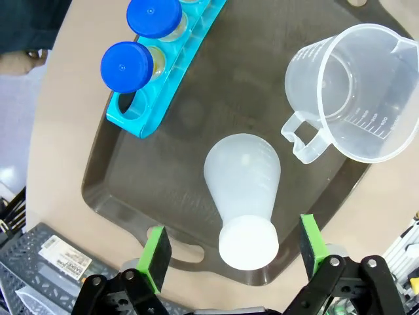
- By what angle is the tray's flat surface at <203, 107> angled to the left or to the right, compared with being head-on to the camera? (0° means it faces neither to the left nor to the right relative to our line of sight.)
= 7 deg left.
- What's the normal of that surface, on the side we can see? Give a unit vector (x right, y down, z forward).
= x=-0.09, y=0.34, z=-0.94
